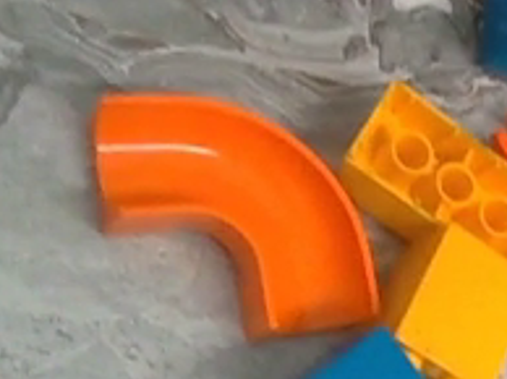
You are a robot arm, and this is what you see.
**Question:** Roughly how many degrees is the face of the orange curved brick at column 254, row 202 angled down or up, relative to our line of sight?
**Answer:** up by 10°

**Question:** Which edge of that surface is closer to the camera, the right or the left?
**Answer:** the left edge

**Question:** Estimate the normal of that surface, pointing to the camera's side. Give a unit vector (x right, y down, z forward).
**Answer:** (0.20, -0.19, -0.96)

